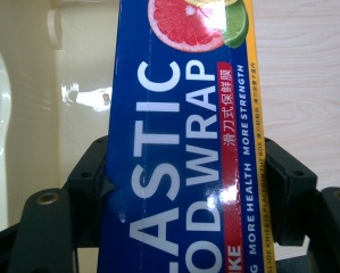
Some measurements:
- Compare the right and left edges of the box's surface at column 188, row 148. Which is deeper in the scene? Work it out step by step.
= Normal (right, down, forward): (0.07, -0.26, -0.96)
Result: The right edge
